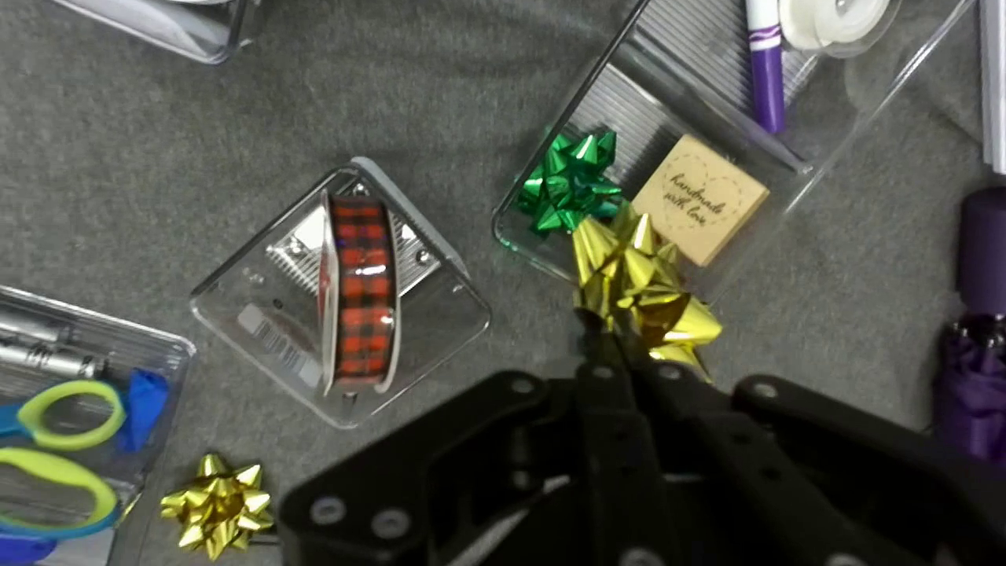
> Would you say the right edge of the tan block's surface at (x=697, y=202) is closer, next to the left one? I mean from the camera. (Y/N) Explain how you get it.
Normal (right, down, forward): x=-0.46, y=0.04, z=-0.89
Result: Y
